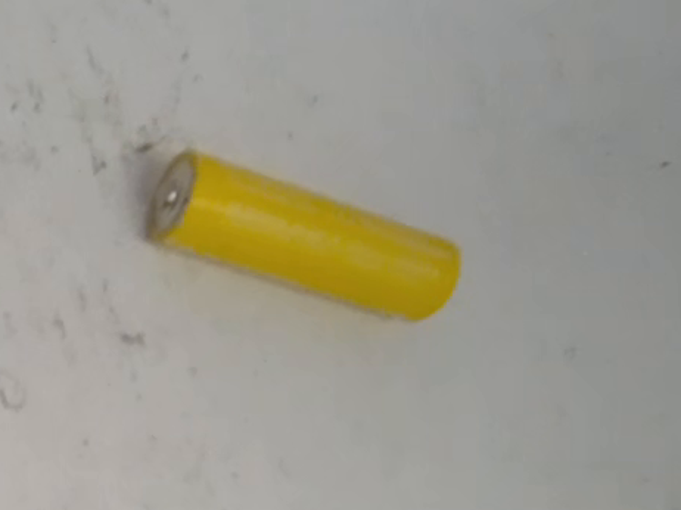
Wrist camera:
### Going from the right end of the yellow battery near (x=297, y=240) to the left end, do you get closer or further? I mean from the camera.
closer

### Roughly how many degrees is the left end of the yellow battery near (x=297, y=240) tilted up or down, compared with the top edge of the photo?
19° up

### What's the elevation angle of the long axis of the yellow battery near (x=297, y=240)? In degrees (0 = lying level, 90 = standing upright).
2°

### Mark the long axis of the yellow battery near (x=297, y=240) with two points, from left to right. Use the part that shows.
(x=154, y=191) and (x=451, y=293)

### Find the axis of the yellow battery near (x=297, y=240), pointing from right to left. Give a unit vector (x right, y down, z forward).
(-0.73, -0.31, -0.61)

